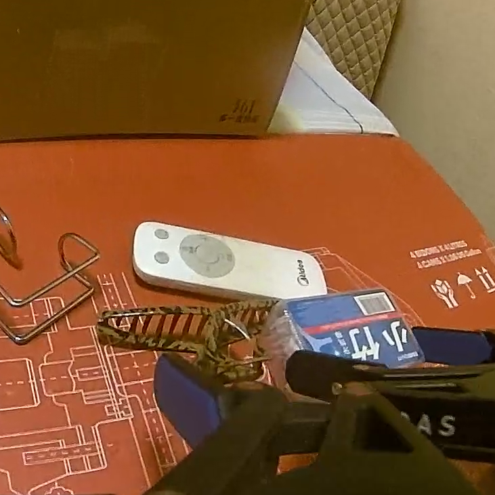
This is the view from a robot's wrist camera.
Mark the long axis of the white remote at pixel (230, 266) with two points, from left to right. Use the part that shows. (131, 250) and (328, 282)
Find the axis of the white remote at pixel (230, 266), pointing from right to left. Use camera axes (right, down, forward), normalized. x=-0.92, y=-0.16, z=-0.35
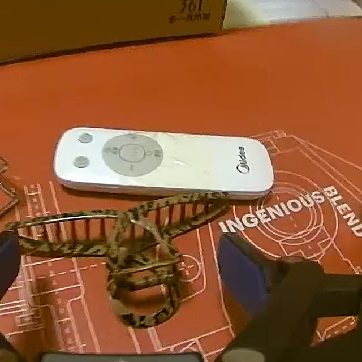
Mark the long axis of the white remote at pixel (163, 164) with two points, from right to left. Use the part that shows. (274, 169) and (53, 158)
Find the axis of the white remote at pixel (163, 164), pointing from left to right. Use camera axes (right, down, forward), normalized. x=0.99, y=0.05, z=0.12
